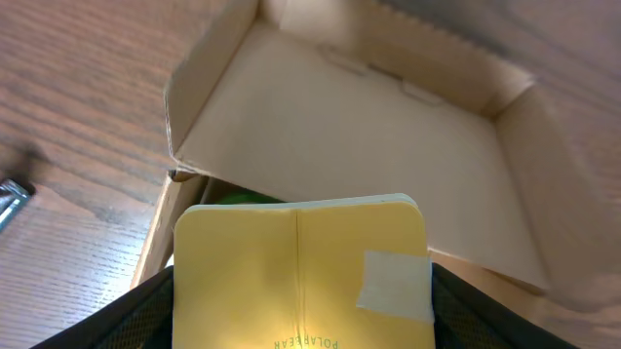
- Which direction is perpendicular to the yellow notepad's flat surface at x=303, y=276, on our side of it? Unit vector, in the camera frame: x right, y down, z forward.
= [0.01, -0.09, -1.00]
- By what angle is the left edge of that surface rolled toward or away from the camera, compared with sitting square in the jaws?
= 0 deg
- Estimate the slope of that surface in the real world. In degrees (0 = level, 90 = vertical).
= 14 deg
